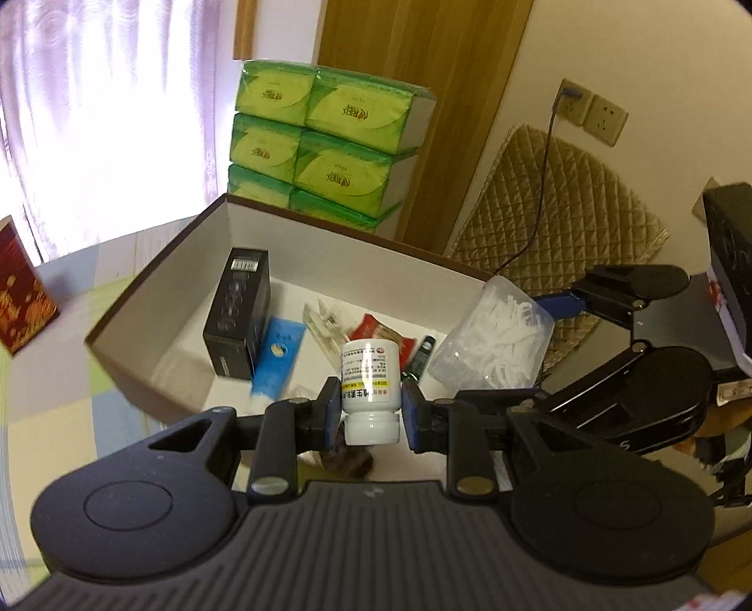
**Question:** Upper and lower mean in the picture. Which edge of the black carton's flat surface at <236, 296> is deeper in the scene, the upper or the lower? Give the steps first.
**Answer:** Normal (right, down, forward): x=0.23, y=-0.64, z=-0.73
Result: upper

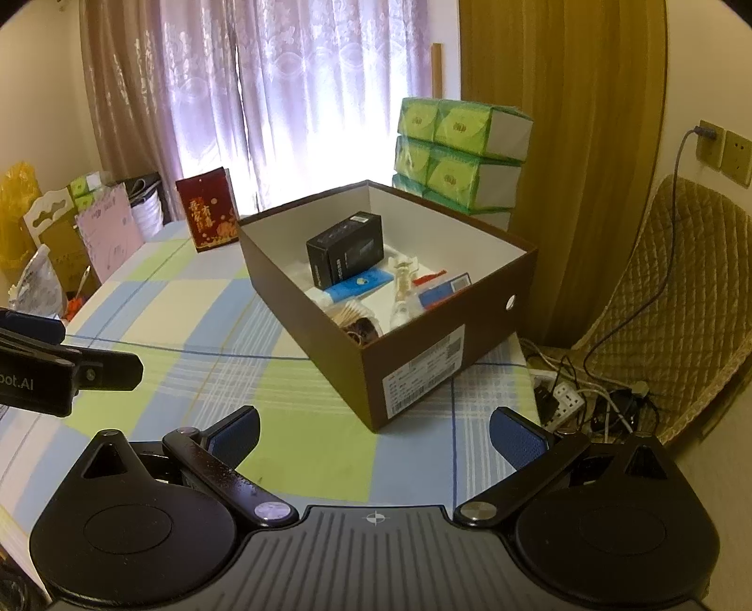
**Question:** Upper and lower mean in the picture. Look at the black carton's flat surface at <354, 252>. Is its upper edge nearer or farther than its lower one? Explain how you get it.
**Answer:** Normal (right, down, forward): x=0.80, y=0.26, z=-0.54
Result: nearer

